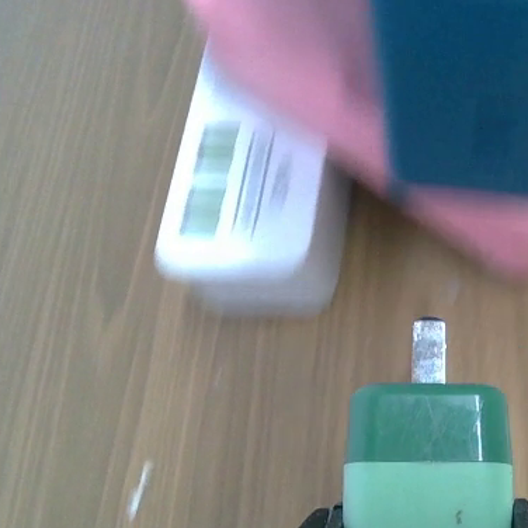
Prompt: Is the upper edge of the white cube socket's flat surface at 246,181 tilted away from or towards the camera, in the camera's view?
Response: away

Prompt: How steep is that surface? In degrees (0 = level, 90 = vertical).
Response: 16 degrees

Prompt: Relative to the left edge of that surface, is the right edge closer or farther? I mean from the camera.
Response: closer

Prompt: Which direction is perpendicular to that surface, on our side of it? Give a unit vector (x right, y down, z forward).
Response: [-0.39, -0.40, -0.83]

